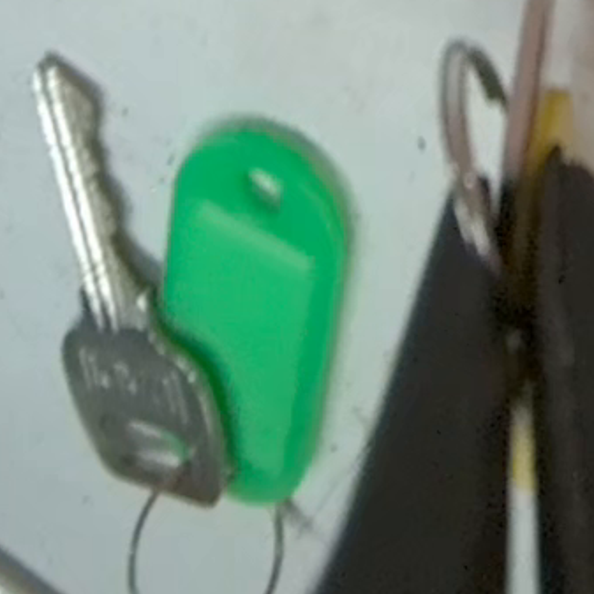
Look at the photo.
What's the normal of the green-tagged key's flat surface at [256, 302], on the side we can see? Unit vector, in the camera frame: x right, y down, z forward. [-0.45, 0.62, -0.64]
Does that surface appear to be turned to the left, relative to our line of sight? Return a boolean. True
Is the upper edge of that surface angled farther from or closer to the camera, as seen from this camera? Closer
